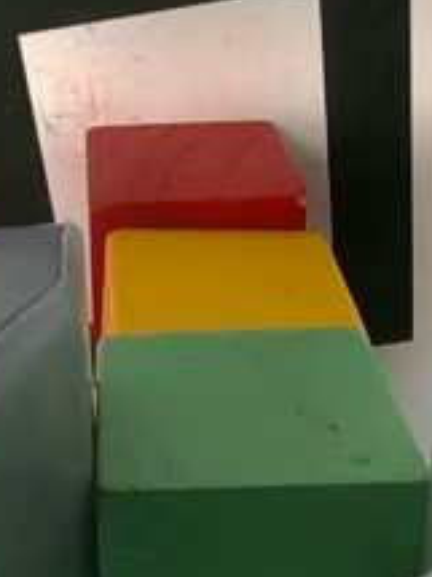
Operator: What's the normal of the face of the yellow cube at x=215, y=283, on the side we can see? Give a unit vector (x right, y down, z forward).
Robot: [0.02, -0.91, -0.42]
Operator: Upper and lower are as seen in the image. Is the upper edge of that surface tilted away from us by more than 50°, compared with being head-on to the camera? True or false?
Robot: True.
